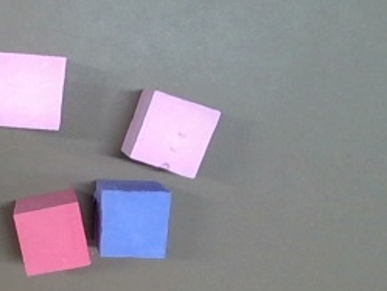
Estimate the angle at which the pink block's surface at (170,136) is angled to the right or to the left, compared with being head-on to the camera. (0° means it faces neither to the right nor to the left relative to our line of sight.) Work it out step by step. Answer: Normal (right, down, forward): (0.20, 0.12, -0.97)
Result: right by 10°
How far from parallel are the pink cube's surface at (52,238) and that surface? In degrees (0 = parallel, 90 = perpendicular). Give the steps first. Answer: Normal (right, down, forward): (0.24, 0.12, -0.96)
Other normal: (0.20, 0.12, -0.97)
Result: 2°
